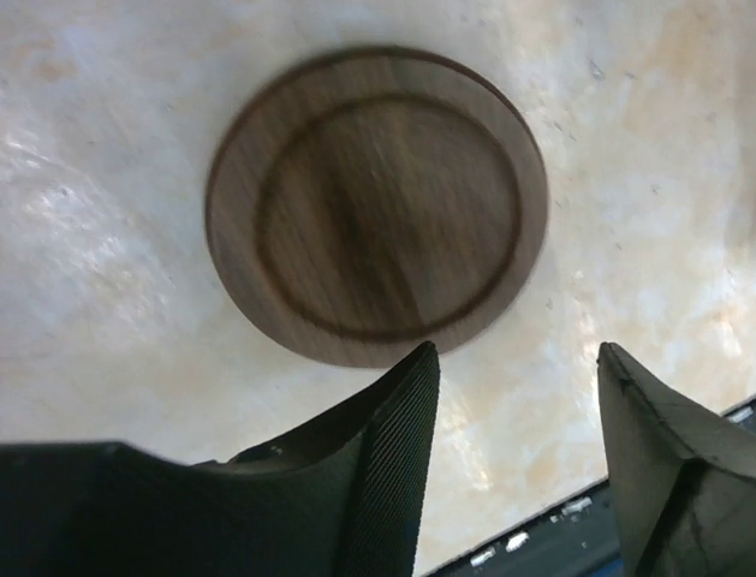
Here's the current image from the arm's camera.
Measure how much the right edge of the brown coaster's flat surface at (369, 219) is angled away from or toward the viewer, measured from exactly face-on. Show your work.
Normal (right, down, forward): [0.14, 0.46, -0.88]
Result: 8° away

